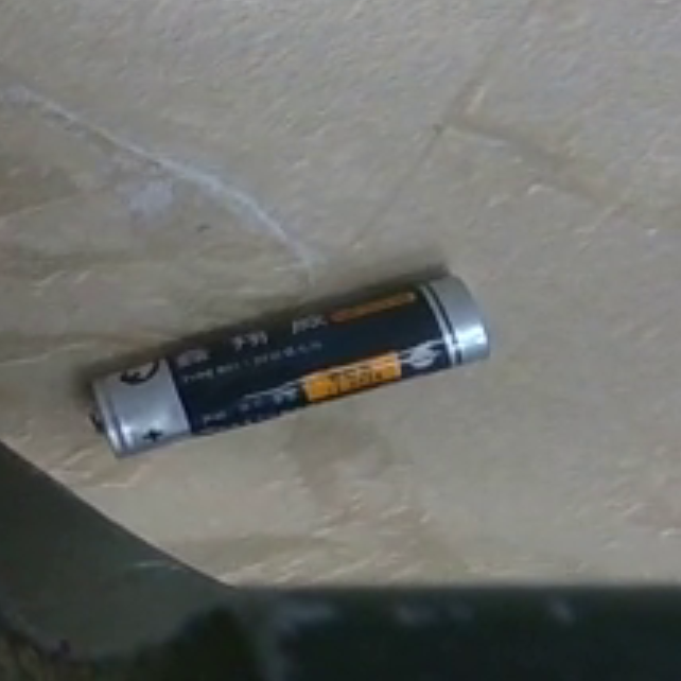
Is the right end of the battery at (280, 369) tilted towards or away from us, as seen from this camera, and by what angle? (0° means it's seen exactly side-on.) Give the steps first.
Ends: right (482, 313); left (95, 421)
Axis, left to right (right, down, forward): (0.95, -0.30, 0.09)
Result: away by 3°
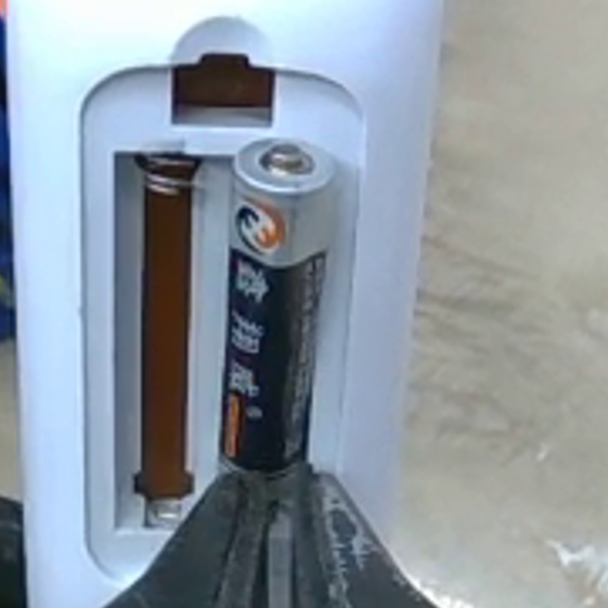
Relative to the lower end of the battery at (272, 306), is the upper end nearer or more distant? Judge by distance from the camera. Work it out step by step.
Ends: upper (286, 140); lower (258, 472)
Axis, lower to upper (right, down, forward): (0.09, -0.89, -0.45)
Result: nearer
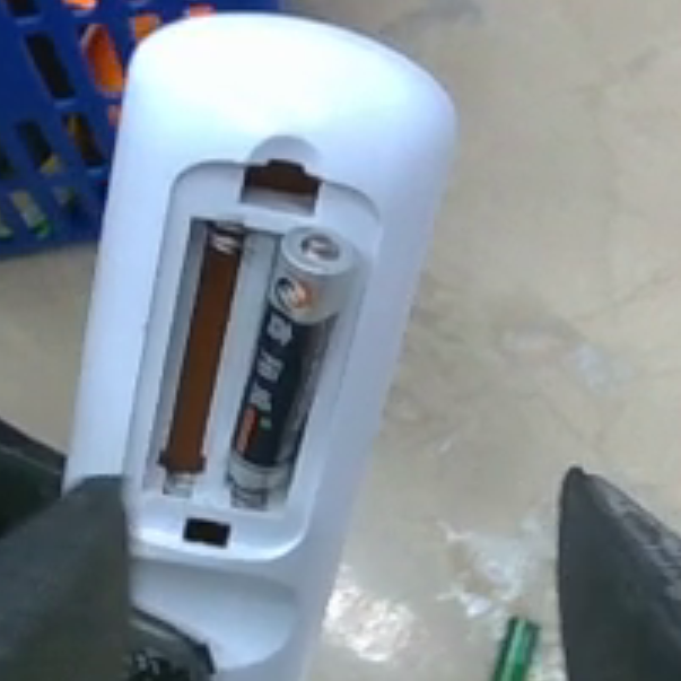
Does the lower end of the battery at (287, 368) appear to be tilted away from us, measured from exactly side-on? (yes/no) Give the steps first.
Ends: lower (248, 508); upper (326, 230)
Axis, upper to lower (right, down, forward): (-0.25, 0.83, 0.50)
Result: yes
